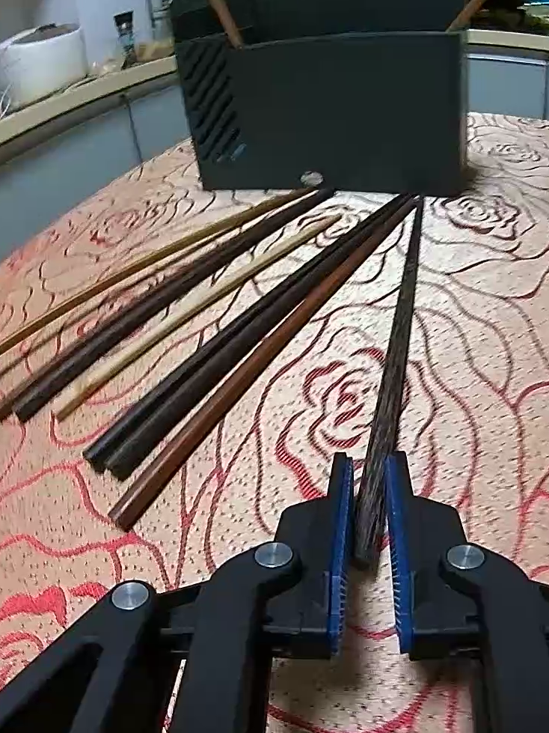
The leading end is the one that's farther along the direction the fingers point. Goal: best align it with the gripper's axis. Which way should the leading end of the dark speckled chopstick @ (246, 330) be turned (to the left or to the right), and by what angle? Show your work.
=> Ends: right (404, 196); left (99, 473)
Axis, left to right (right, down, forward): [0.60, -0.61, 0.52]
Fingers: [0.20, -0.28, 0.94]
Result: turn it 31 degrees left
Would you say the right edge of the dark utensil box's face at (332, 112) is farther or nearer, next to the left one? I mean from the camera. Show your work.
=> Normal (right, down, forward): [-0.41, 0.69, -0.59]
Result: nearer
